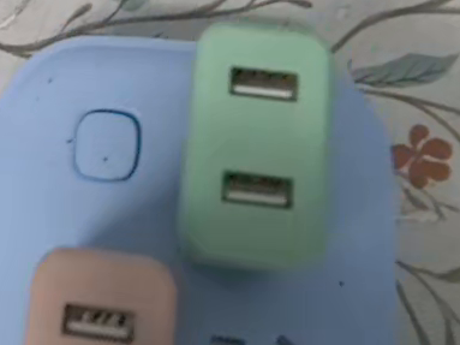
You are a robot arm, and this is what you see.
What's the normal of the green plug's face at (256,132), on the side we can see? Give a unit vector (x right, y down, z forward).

x=0.07, y=-0.11, z=-0.99

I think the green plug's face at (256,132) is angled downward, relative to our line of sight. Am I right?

No.

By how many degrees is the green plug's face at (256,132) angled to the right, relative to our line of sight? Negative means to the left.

6

